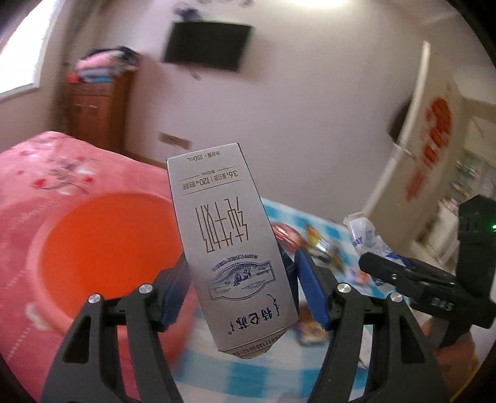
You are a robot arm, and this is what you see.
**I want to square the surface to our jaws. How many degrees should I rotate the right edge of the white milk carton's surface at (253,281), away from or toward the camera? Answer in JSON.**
{"turn": "toward", "degrees": 7}

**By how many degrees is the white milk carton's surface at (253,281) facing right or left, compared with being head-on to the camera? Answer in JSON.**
{"direction": "right", "degrees": 11}

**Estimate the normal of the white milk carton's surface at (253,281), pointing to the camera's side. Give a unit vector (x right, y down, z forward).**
x=0.16, y=-0.32, z=-0.94

